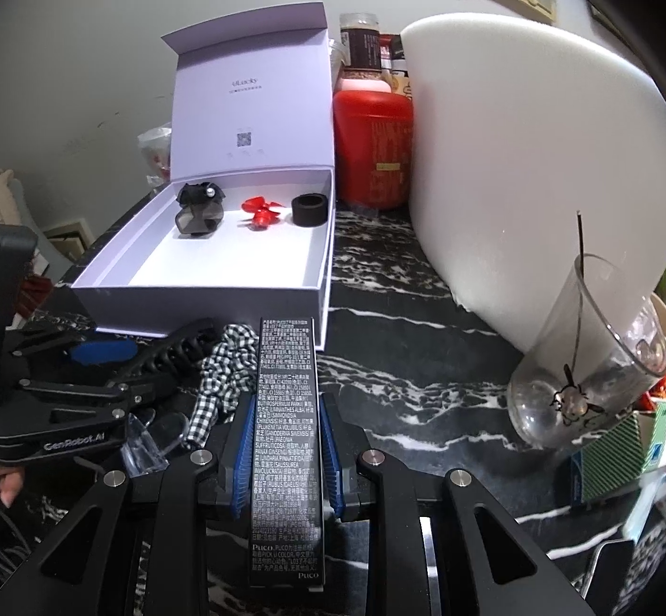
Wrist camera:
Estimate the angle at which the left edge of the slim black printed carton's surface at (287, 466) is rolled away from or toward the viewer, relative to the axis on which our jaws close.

0°

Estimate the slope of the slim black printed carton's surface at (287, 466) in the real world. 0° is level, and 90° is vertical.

6°

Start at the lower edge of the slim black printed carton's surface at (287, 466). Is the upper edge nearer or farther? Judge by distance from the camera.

farther

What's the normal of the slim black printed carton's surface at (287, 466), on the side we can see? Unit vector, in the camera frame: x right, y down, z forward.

x=0.12, y=-0.68, z=-0.73

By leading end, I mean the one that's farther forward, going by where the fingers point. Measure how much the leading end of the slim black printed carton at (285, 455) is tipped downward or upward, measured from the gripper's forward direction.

up by 35°

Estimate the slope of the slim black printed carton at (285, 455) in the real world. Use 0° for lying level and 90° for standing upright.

1°

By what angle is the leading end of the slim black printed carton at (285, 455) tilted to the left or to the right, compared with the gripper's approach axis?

right by 1°

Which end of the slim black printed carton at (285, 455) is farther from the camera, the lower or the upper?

upper

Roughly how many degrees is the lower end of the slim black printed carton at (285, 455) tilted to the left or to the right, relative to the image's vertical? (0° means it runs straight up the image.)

left by 1°

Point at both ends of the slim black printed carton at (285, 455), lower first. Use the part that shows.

(283, 588) and (287, 318)

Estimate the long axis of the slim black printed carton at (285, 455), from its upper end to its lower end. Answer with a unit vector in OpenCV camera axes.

x=0.09, y=0.73, z=-0.67

